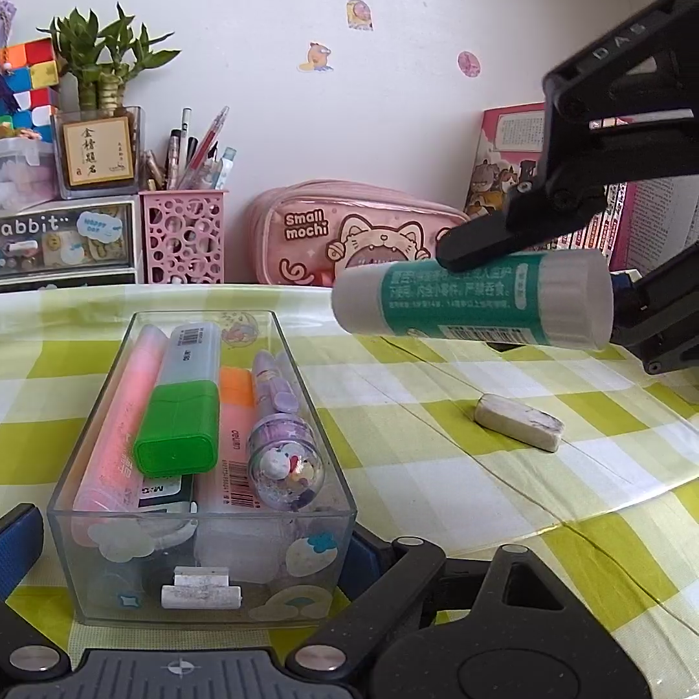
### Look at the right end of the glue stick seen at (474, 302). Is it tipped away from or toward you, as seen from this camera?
toward

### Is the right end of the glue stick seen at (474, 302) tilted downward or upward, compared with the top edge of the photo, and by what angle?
up by 1 degree

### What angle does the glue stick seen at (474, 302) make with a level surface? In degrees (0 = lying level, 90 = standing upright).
17 degrees

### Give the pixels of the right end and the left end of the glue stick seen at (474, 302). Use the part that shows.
(613, 303) and (331, 307)

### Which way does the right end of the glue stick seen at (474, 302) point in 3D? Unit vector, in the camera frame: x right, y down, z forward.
(0.74, 0.02, -0.67)

